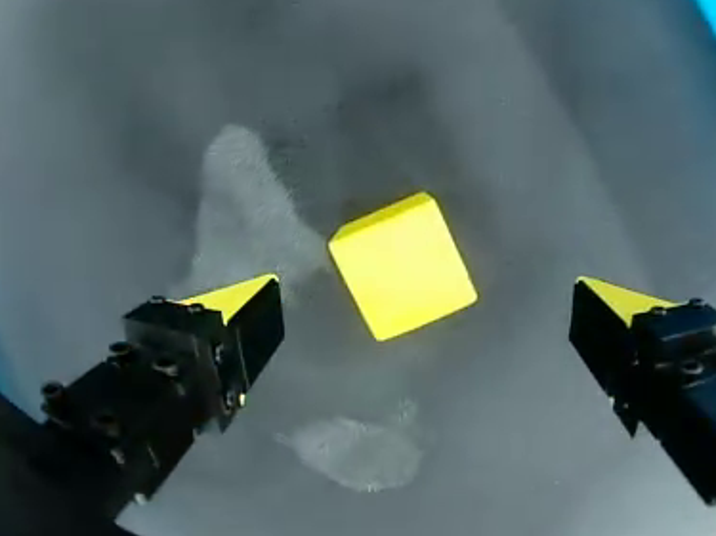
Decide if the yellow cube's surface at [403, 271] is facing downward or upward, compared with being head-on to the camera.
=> Down
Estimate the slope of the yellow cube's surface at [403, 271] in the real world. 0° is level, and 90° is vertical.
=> 1°
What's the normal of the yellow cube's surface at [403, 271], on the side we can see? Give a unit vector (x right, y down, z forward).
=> x=-0.07, y=0.28, z=-0.96
